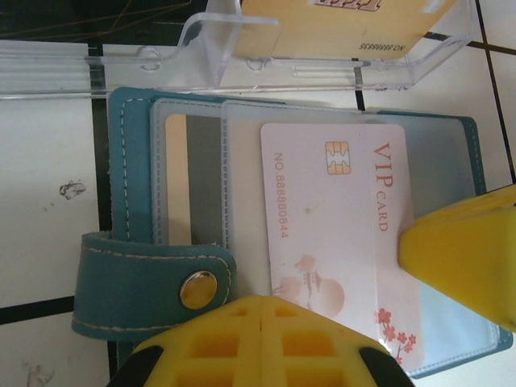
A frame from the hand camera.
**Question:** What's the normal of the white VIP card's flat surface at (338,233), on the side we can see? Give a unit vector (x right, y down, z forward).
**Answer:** x=0.35, y=-0.11, z=-0.93

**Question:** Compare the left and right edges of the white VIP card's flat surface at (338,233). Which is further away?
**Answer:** the right edge

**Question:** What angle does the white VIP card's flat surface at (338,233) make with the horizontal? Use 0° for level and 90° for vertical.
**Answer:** 4°

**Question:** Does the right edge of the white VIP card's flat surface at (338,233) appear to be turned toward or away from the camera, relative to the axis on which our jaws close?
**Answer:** away from the camera

